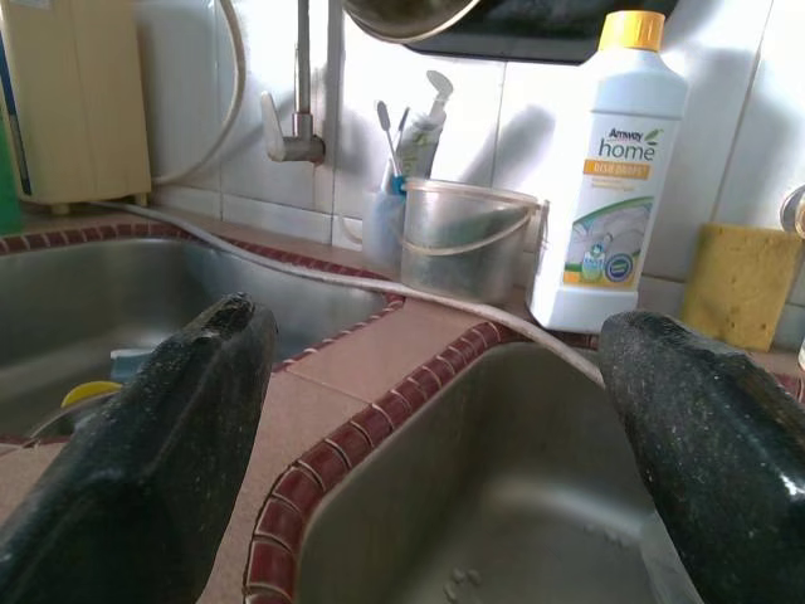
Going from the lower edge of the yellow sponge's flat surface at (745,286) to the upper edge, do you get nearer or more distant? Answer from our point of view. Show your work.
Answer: Normal (right, down, forward): (-0.43, 0.21, -0.88)
Result: nearer
